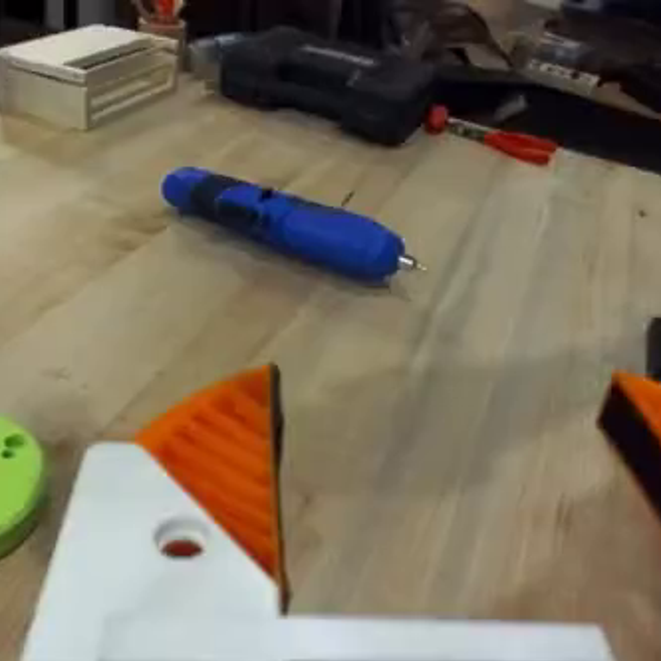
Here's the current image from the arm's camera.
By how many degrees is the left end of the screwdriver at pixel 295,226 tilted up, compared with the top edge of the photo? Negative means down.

20

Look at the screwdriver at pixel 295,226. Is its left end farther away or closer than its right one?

farther away

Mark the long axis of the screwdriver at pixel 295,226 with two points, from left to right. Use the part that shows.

164,179 and 424,272

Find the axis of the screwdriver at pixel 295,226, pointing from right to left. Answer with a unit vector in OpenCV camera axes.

x=-0.90, y=-0.36, z=0.26

